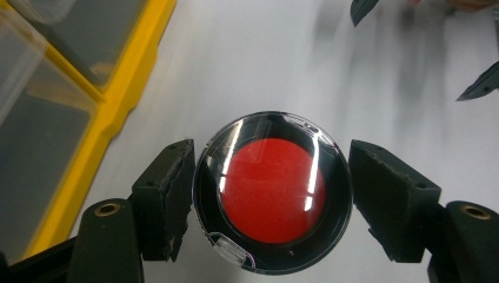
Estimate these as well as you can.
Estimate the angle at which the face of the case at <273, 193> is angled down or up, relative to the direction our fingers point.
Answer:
31° up
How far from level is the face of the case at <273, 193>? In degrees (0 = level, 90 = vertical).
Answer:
5°
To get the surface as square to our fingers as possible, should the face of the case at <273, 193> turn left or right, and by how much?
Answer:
0°
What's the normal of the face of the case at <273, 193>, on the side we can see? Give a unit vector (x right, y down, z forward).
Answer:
x=0.00, y=-0.24, z=-0.97
